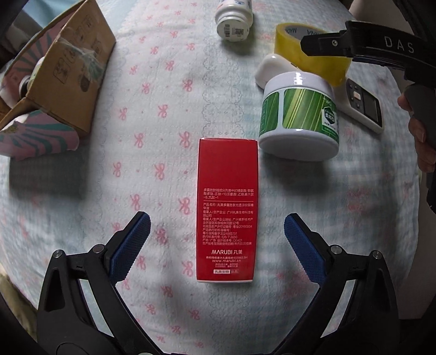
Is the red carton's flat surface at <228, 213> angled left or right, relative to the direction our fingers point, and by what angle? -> 0°
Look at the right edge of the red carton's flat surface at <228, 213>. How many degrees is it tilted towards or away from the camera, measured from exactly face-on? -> away from the camera by 4°
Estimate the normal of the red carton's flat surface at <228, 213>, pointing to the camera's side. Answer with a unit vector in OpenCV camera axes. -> (0.01, -0.10, -0.99)
